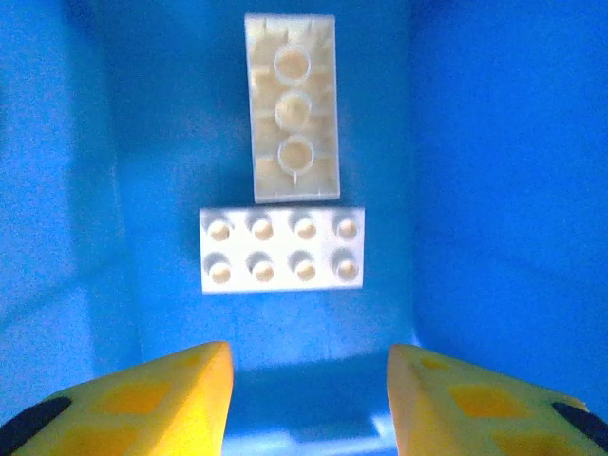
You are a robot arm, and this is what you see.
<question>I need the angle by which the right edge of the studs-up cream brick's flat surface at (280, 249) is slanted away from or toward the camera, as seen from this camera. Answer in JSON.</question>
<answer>{"direction": "away", "degrees": 4}</answer>
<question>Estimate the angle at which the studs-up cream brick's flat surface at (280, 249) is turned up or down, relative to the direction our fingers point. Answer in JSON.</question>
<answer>{"direction": "up", "degrees": 23}</answer>
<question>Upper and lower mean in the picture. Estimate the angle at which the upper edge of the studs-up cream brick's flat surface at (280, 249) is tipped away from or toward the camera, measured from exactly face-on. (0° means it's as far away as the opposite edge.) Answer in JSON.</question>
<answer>{"direction": "toward", "degrees": 8}</answer>
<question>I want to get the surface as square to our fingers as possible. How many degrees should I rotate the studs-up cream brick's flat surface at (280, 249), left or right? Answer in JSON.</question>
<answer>{"turn": "left", "degrees": 9}</answer>
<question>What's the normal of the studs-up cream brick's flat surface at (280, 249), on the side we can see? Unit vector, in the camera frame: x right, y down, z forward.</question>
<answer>x=0.12, y=0.08, z=-0.99</answer>
